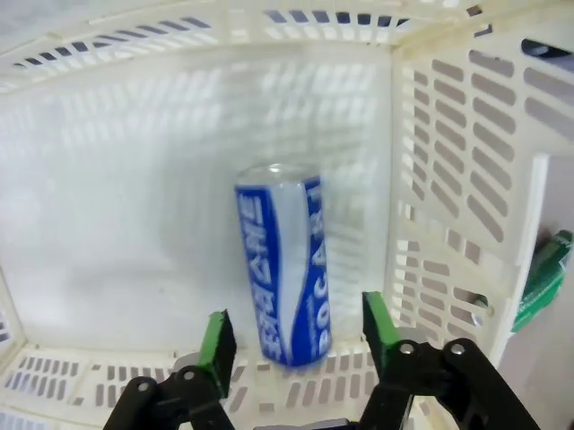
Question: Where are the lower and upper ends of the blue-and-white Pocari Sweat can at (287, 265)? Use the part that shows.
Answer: (298, 367) and (276, 164)

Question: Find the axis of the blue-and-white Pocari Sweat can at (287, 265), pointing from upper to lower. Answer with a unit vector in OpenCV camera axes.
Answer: (0.10, 0.96, 0.27)

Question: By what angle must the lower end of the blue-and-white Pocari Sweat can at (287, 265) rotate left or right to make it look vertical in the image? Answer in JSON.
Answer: {"turn": "left", "degrees": 6}

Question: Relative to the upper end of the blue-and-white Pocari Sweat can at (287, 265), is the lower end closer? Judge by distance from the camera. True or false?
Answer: False.

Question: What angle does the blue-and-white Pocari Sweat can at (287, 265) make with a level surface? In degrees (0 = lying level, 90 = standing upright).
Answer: 1°.

